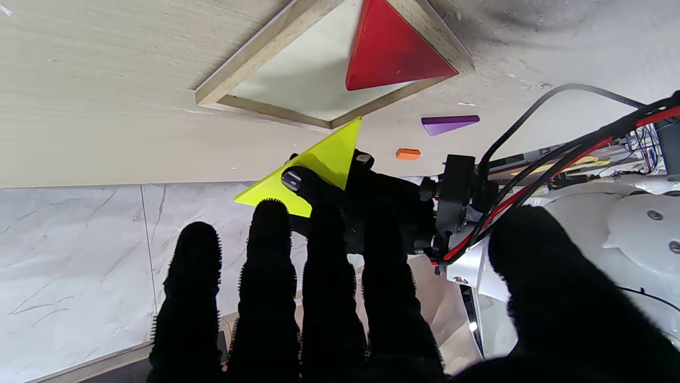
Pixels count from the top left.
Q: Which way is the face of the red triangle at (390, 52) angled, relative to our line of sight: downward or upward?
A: Down
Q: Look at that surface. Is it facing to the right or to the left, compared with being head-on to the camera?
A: Right
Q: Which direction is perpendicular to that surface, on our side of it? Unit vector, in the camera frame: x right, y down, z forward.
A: (0.18, 0.97, -0.13)
